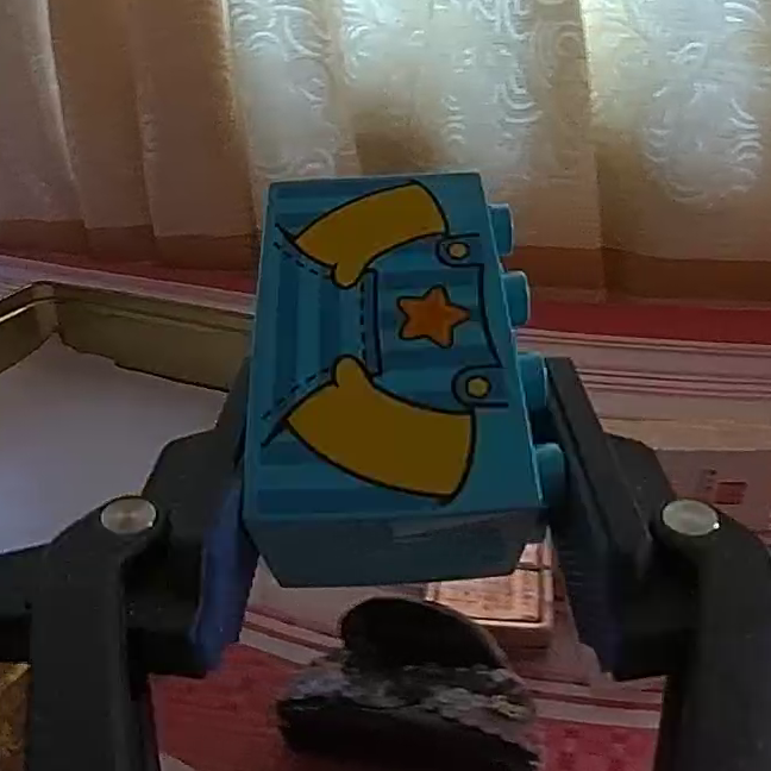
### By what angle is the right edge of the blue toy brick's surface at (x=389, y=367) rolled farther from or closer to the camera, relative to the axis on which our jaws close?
2 degrees closer to the camera.

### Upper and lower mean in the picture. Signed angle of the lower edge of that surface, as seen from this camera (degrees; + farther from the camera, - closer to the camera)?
-33

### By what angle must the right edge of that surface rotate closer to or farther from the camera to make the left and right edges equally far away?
Turn it 2 degrees farther from the camera.

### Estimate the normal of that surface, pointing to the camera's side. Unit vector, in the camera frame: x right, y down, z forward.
(-0.04, -0.52, -0.85)

